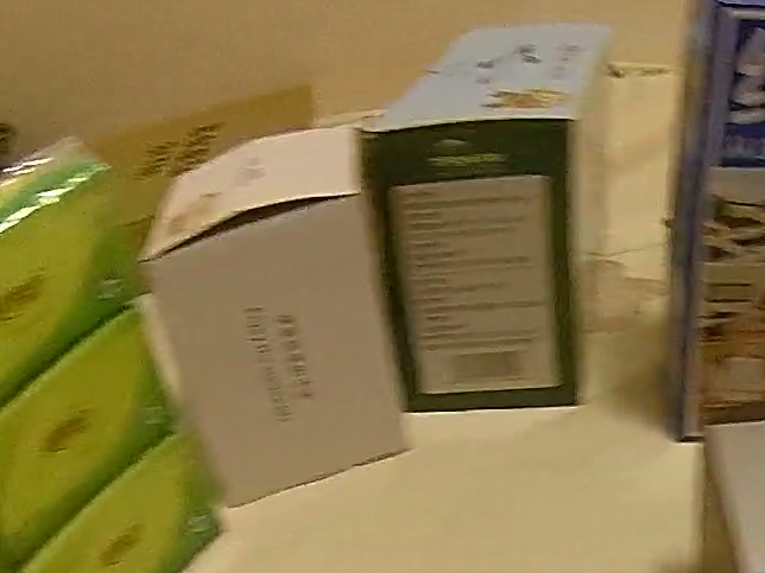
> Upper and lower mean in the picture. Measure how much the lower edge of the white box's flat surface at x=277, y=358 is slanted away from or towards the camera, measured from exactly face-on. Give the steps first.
Normal (right, down, forward): [0.11, 0.43, -0.90]
Result: 29° away
